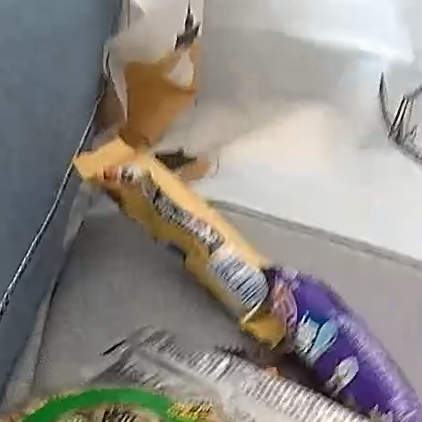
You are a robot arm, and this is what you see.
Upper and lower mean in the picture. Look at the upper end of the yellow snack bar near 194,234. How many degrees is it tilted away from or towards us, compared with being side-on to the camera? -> 15° away
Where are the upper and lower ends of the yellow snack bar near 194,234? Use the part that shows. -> 95,139 and 287,336
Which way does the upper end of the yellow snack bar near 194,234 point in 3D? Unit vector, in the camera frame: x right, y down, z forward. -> (-0.67, -0.70, 0.26)
